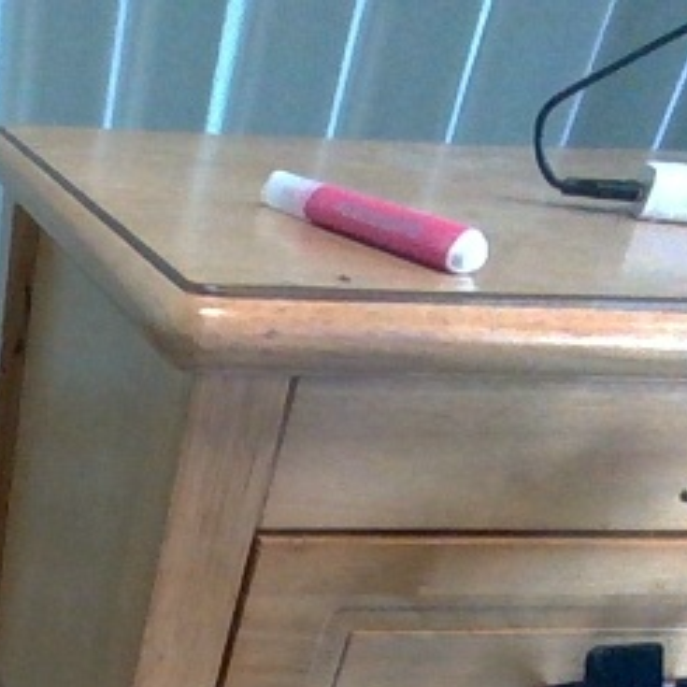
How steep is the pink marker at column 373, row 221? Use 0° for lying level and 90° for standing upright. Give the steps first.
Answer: Ends: left column 265, row 185; right column 486, row 259
Axis, right to left (right, down, forward): x=-0.56, y=-0.31, z=0.77
Up: x=0.19, y=-0.95, z=-0.26
Result: 1 degree
